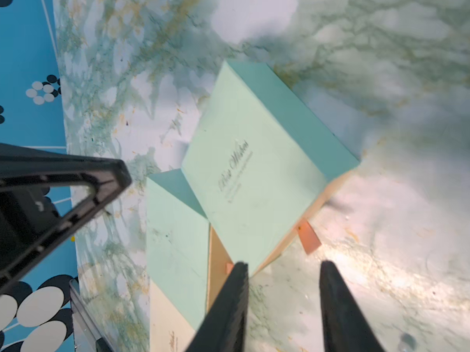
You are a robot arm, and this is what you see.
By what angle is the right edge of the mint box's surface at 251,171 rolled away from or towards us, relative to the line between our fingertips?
towards by 39 degrees

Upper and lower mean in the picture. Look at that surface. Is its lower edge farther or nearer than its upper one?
farther

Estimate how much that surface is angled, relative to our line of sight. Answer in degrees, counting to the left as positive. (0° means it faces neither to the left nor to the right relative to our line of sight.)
45

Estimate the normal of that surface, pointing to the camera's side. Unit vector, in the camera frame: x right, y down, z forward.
(-0.74, 0.19, -0.64)

